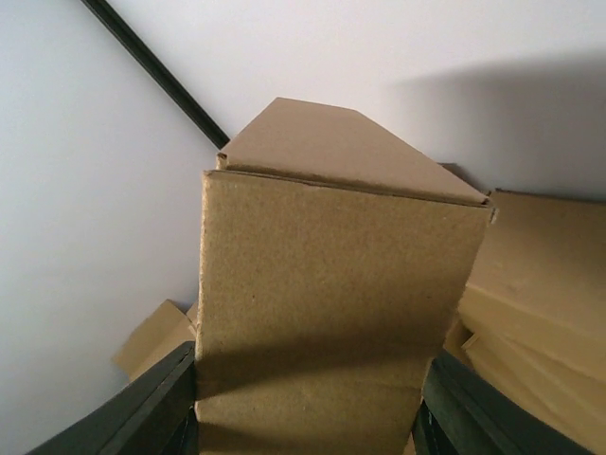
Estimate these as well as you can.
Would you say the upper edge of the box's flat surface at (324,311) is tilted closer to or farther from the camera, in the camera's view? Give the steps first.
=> Normal (right, down, forward): x=0.02, y=0.38, z=-0.92
Result: Closer.
